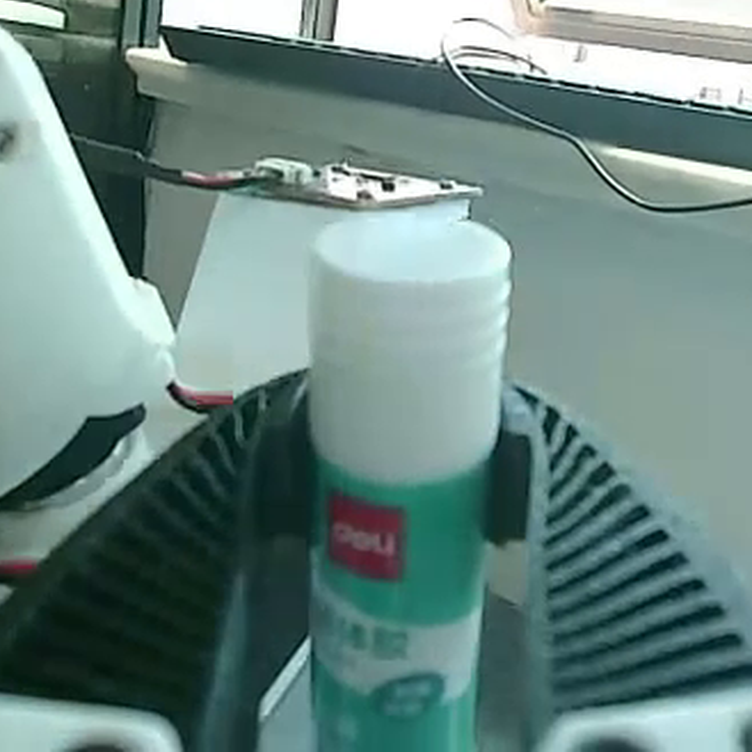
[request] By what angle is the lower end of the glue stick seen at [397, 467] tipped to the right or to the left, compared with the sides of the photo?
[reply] 0°
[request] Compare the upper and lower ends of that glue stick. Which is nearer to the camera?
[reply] upper
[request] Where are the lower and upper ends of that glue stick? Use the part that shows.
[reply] [396, 751] and [399, 218]
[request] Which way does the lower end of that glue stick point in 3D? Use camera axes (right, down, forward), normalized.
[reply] (0.01, 0.90, 0.44)
